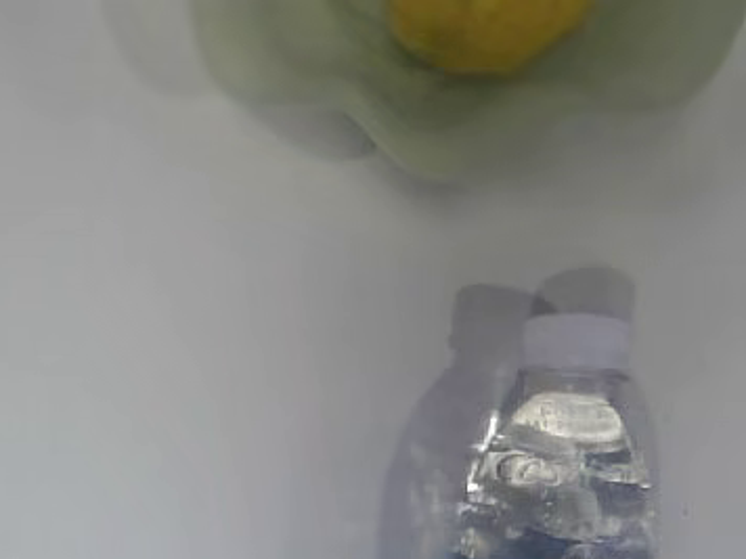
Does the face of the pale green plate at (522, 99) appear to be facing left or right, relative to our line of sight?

right

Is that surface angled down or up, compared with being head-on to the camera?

up

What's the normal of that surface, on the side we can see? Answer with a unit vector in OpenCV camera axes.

[0.18, -0.10, -0.98]

